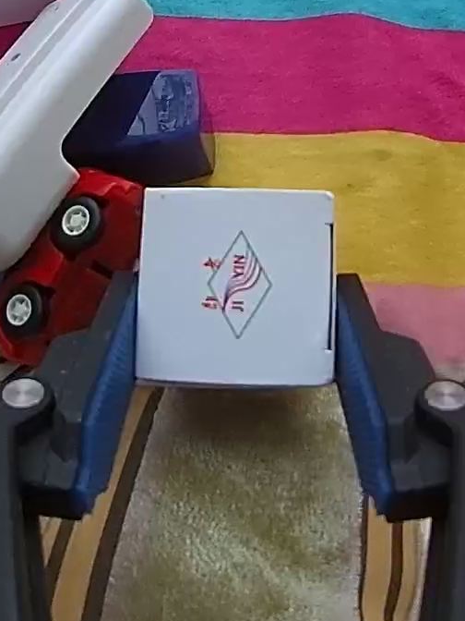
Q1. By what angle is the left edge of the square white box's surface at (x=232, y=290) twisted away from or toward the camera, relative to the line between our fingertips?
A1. away from the camera by 4 deg

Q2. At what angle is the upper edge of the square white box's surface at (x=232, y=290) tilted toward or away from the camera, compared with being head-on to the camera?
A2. away from the camera by 7 deg

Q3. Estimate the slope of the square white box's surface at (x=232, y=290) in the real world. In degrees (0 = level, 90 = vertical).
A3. 3 deg

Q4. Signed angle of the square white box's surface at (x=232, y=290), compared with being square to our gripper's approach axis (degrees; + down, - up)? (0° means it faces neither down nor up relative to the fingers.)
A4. -37

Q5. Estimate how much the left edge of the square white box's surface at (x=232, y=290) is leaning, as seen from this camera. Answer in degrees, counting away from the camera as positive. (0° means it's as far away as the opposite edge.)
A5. 4

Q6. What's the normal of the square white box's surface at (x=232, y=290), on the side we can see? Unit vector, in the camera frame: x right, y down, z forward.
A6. x=-0.07, y=-0.08, z=-0.99

